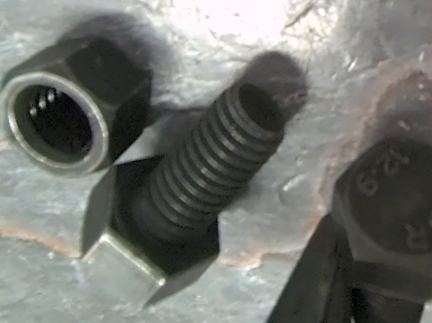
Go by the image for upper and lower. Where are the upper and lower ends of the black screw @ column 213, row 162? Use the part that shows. column 270, row 94 and column 147, row 240
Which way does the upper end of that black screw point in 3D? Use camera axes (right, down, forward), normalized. [0.57, -0.65, -0.49]
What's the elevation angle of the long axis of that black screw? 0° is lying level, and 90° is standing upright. 16°
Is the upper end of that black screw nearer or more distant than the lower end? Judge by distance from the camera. Nearer
